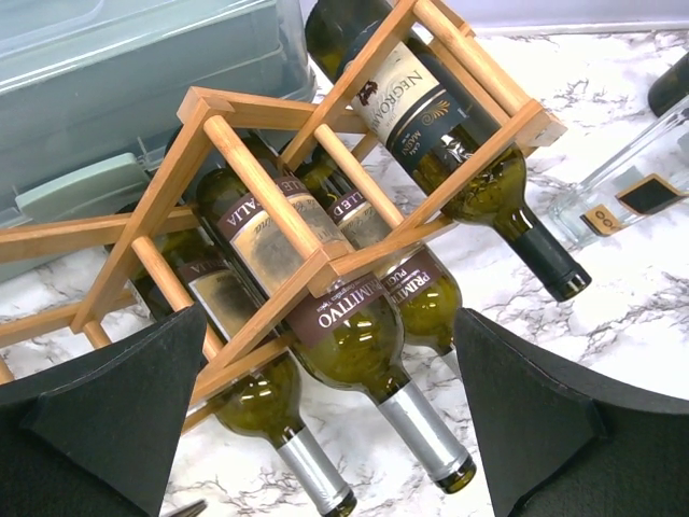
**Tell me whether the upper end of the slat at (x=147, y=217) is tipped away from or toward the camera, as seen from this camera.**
toward

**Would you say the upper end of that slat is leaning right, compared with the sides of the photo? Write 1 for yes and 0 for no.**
1

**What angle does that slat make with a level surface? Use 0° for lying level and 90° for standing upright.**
44°

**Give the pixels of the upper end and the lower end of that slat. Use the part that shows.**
(x=212, y=110) and (x=78, y=332)

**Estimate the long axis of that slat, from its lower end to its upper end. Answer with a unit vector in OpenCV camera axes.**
[0.63, -0.60, -0.49]

